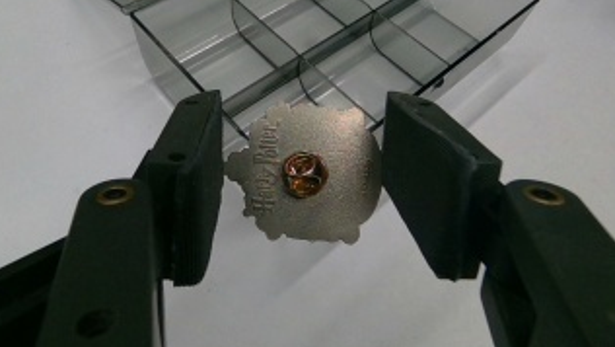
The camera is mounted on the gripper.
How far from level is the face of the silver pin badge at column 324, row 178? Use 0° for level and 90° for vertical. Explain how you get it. Normal (right, down, forward): x=0.02, y=0.08, z=-1.00
Up: x=0.12, y=-0.46, z=-0.88
Result: 32 degrees.
